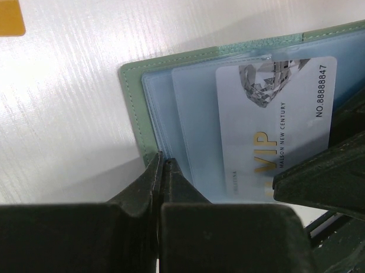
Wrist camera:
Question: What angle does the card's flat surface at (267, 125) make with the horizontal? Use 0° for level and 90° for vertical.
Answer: 51°.

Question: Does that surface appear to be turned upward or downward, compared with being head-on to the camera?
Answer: Down.

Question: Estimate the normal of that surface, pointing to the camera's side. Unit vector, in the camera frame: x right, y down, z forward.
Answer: x=-0.41, y=0.43, z=-0.81

